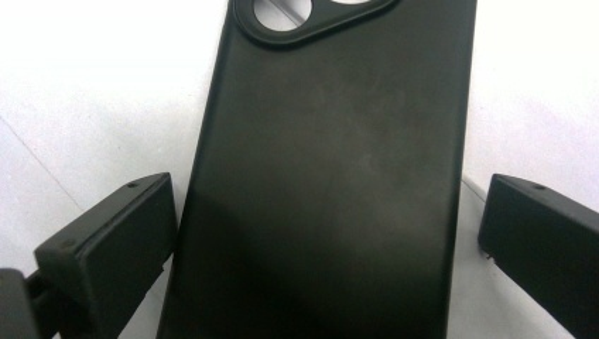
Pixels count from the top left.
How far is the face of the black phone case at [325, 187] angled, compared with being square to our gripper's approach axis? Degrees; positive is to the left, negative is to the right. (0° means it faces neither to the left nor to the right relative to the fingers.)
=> 3
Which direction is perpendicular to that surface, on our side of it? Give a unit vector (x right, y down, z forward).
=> [-0.03, -0.11, -0.99]
